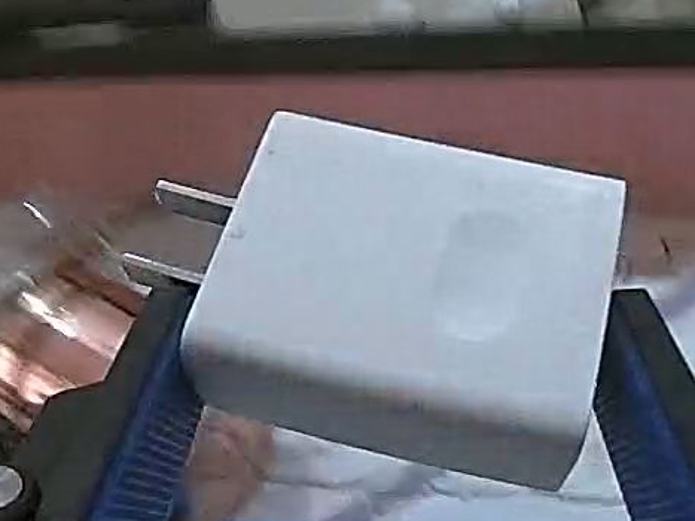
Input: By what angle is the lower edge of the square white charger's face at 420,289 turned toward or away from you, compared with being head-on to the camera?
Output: 26° toward
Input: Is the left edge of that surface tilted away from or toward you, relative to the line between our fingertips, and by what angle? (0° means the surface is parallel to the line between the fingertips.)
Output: 1° toward
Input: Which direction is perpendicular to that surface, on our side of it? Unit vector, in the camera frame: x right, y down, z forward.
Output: x=-0.02, y=-0.46, z=-0.89
